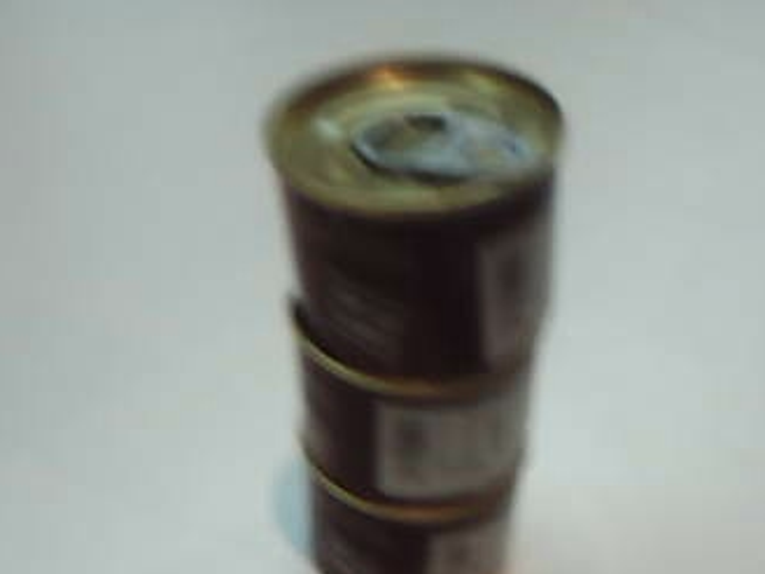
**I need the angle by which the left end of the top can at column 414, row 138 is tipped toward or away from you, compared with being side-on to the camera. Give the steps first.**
Ends: left column 268, row 151; right column 561, row 124
Axis, right to left (right, down, forward): x=-0.99, y=0.10, z=-0.06
Result: 6° toward

